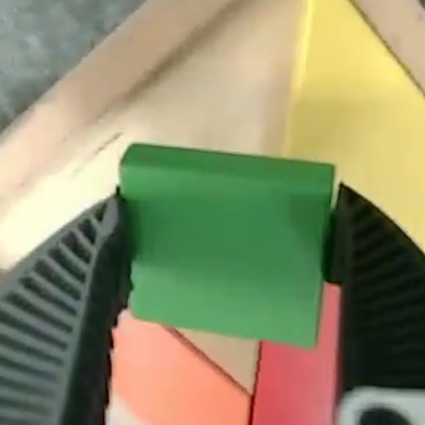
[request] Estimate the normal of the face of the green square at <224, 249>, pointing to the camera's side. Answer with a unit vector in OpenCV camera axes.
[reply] (-0.21, 0.52, -0.83)
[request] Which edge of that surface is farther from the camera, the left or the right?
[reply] left
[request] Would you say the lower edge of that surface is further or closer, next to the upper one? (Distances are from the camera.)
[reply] further
